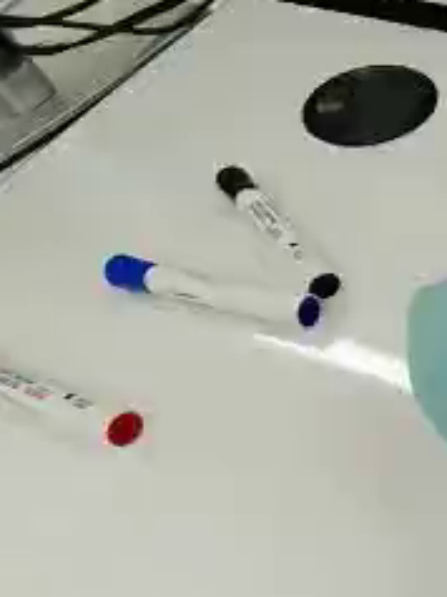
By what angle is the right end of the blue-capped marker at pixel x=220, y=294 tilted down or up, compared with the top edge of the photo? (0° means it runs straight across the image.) 13° down
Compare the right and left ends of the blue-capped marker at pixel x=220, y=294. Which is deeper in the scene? Left
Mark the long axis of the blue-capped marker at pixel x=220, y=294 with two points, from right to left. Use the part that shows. x=320, y=316 and x=104, y=268
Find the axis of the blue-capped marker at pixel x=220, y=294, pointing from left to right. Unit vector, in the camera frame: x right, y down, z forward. x=0.71, y=0.17, z=-0.69
